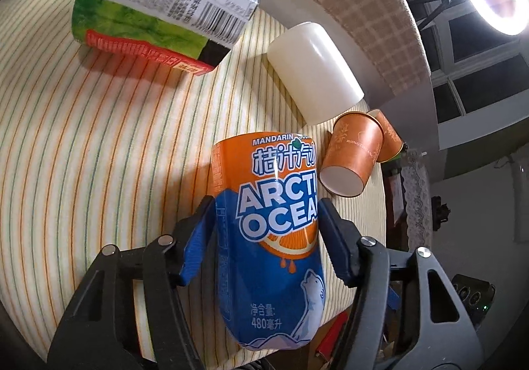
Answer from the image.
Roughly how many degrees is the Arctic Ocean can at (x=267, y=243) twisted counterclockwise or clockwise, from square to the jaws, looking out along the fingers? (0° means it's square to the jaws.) 4 deg counterclockwise
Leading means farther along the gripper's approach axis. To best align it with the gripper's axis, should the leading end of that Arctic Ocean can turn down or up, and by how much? turn it 58 deg down
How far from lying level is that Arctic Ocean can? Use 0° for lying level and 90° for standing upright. 1 deg
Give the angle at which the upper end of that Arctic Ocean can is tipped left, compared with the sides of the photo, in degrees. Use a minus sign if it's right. 4
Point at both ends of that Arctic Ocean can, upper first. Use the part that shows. (x=260, y=132) and (x=274, y=350)
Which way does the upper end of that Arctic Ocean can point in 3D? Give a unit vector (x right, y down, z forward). [-0.06, -0.99, 0.13]
